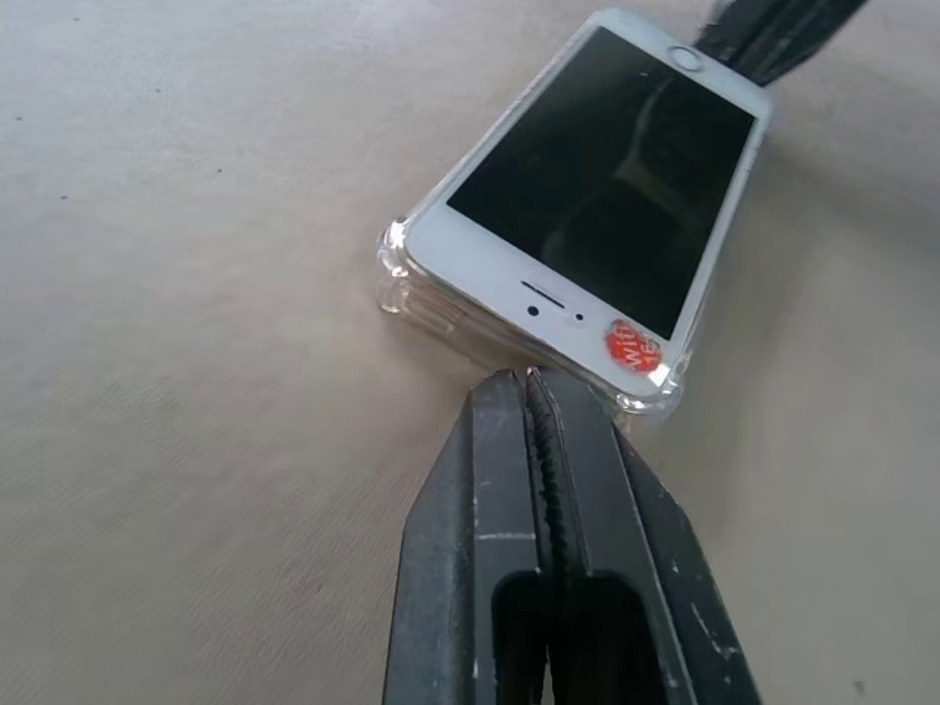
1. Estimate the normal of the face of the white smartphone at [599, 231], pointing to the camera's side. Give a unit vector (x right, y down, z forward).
(0.27, -0.43, -0.86)
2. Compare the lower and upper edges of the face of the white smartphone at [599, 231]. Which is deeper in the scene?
upper
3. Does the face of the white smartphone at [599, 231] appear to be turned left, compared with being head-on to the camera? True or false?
false
